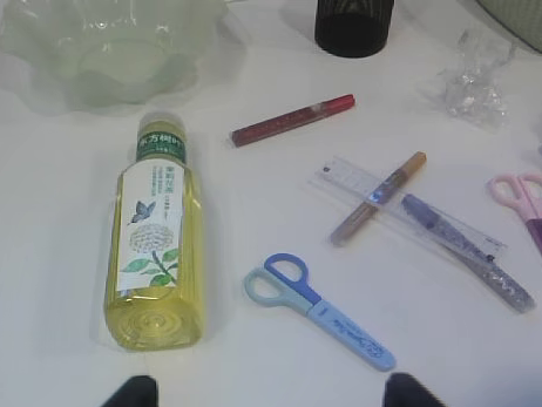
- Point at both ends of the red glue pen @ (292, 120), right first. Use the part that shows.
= (355, 99) and (231, 140)
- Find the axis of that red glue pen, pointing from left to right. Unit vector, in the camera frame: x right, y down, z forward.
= x=0.88, y=-0.32, z=0.36
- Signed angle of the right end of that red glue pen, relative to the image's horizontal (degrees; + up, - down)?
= 18
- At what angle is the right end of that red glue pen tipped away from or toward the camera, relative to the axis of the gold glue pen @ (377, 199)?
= Toward by 12 deg
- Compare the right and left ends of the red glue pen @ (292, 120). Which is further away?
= Right
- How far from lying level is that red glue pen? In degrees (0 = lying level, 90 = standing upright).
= 1 deg
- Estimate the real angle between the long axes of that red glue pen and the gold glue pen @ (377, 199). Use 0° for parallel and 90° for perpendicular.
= 21 deg
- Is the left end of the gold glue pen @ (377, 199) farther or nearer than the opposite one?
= Nearer
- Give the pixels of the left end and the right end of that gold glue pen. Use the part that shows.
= (332, 243) and (425, 153)
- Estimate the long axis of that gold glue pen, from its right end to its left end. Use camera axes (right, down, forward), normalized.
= x=-0.66, y=0.56, z=-0.51
